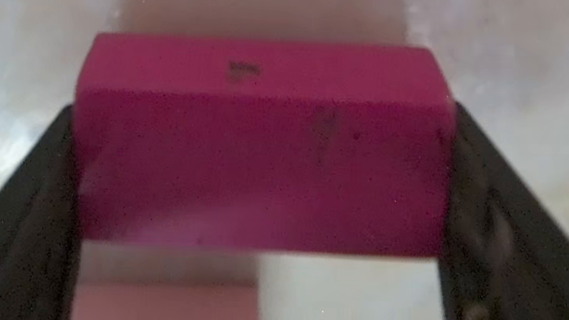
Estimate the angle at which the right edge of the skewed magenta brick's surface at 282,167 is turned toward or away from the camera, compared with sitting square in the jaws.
0°
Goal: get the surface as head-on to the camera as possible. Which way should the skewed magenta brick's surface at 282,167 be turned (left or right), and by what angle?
turn it left by 4°
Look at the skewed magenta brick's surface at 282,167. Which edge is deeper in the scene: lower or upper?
the lower edge
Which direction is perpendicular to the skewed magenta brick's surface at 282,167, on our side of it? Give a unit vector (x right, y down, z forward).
(0.06, 0.61, -0.79)
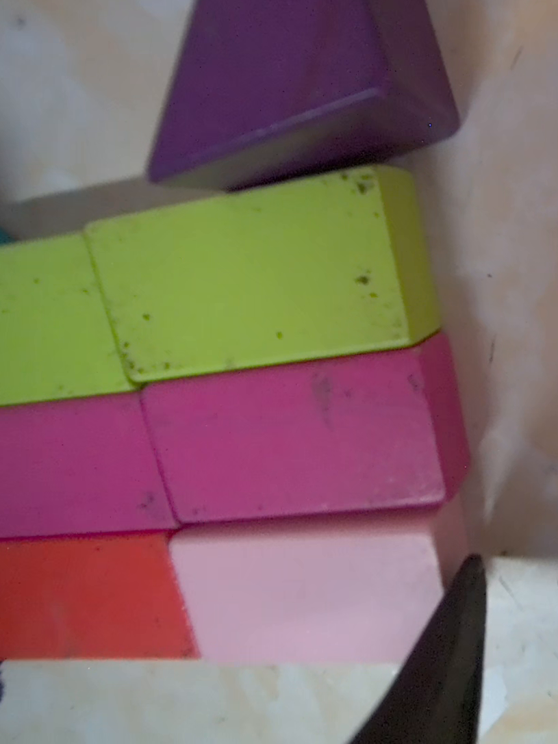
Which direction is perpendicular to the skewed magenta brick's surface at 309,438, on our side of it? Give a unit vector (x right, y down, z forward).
(-0.59, 0.28, -0.76)
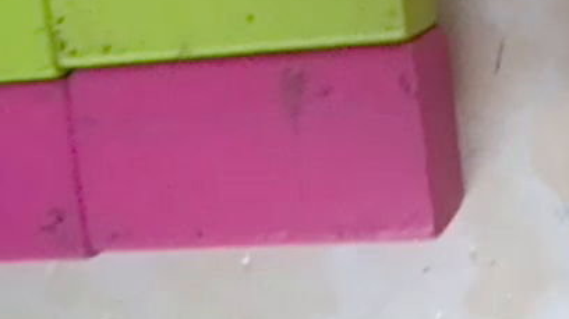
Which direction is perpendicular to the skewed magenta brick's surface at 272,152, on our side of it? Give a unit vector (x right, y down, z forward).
(-0.45, 0.28, -0.85)
